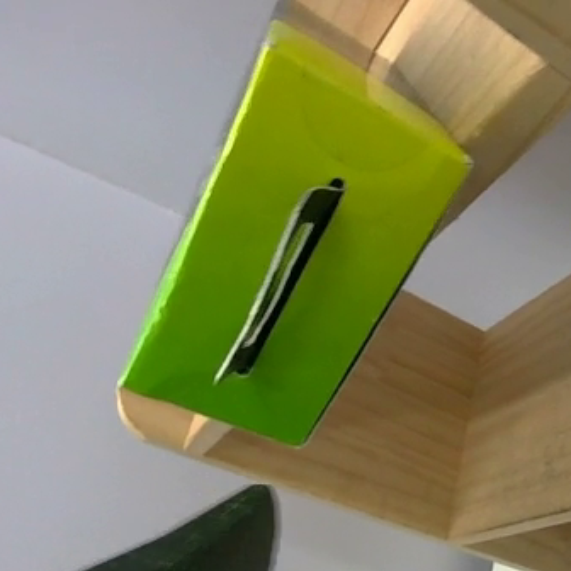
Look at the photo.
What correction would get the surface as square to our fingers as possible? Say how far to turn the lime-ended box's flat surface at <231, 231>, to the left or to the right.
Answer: turn it 12° left
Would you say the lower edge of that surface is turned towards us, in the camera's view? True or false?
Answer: false
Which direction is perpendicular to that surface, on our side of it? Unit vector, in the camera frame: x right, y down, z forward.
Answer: (-0.01, 0.38, -0.93)
